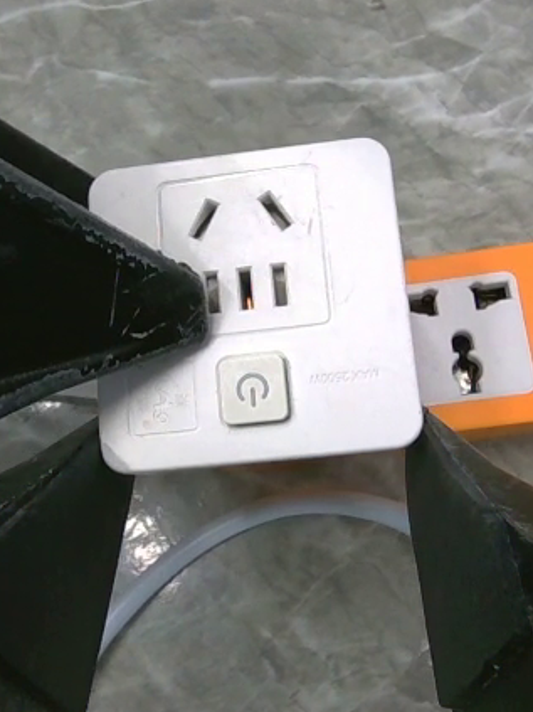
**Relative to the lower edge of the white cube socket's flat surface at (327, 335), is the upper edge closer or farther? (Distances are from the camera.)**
farther

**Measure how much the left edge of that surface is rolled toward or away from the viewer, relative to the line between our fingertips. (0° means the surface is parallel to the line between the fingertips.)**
away from the viewer by 5°

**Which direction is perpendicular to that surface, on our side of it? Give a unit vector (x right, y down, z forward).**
[-0.13, -0.17, -0.98]

